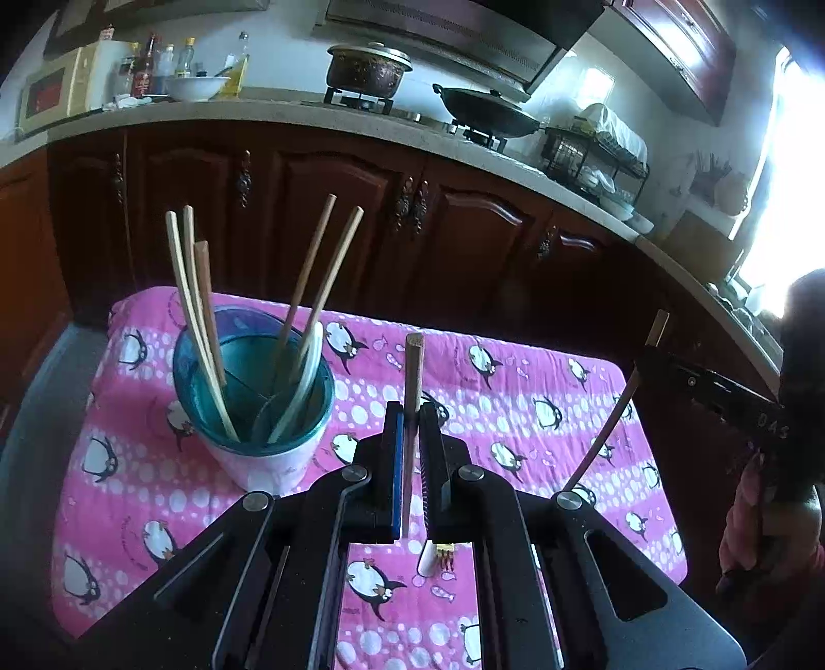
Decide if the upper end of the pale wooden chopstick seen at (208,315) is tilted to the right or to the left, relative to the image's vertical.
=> To the left
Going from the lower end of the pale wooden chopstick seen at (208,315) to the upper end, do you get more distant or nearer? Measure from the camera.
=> Nearer
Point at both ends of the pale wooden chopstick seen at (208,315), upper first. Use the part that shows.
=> (200,240) and (223,388)
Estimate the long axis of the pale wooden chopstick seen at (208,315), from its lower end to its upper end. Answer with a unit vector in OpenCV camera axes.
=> x=0.01, y=-0.94, z=-0.33
